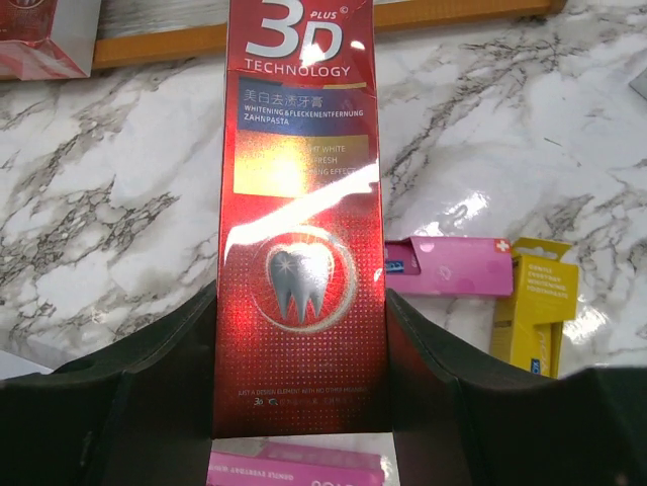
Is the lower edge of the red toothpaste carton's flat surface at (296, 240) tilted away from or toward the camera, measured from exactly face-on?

toward the camera

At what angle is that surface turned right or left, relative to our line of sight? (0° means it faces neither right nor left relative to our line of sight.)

2 degrees right

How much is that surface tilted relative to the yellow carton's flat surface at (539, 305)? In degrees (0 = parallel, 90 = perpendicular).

8 degrees

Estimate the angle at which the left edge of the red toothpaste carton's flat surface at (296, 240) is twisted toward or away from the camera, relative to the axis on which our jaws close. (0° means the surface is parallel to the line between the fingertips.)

7 degrees toward the camera

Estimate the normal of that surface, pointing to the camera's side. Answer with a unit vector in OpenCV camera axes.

(0.11, -0.25, -0.96)

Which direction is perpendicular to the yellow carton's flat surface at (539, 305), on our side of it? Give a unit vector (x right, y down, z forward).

(-0.02, -0.20, -0.98)

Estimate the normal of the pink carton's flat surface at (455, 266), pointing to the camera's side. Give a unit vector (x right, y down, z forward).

(-0.09, -0.19, -0.98)

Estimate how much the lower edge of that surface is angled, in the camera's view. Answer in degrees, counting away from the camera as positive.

-8

